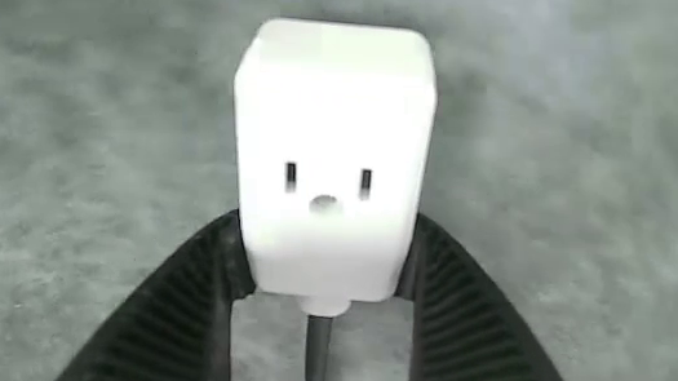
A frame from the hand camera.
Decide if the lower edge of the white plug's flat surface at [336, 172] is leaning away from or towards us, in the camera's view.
away from us
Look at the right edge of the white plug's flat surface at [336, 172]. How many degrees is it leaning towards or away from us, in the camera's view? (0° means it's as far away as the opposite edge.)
towards us by 4 degrees
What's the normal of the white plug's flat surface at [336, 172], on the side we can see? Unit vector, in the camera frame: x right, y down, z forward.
(-0.06, 0.63, -0.77)
